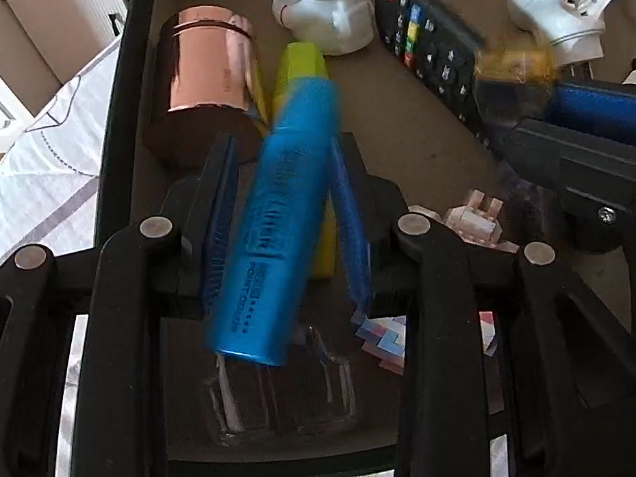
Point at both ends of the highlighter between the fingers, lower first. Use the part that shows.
(241,359) and (320,77)
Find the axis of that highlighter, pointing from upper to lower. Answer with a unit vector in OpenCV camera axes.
(-0.21, 0.94, -0.27)
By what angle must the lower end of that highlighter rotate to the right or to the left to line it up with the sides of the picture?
Turn it right by 16 deg.
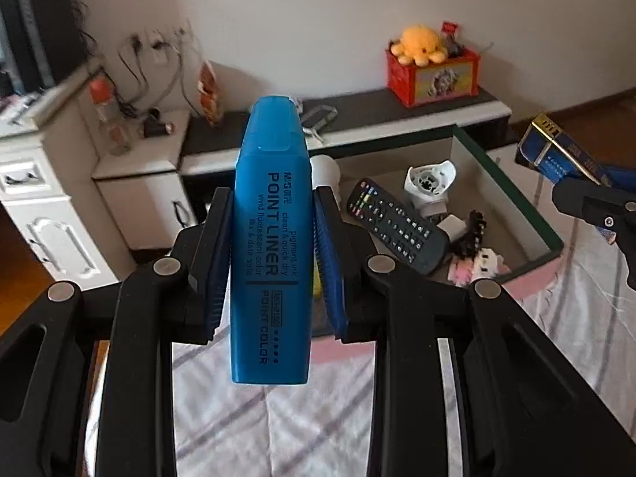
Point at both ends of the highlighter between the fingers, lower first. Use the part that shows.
(270,384) and (273,96)
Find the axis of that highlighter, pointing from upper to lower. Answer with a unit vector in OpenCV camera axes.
(0.05, 0.97, -0.24)
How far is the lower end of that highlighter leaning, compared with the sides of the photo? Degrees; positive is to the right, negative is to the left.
-1
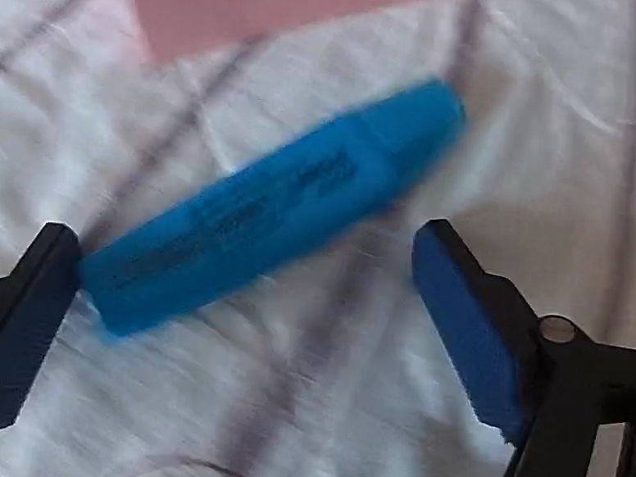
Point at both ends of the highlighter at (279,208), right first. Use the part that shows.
(458,97) and (94,306)
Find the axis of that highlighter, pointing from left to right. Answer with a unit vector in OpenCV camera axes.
(0.83, -0.51, 0.24)
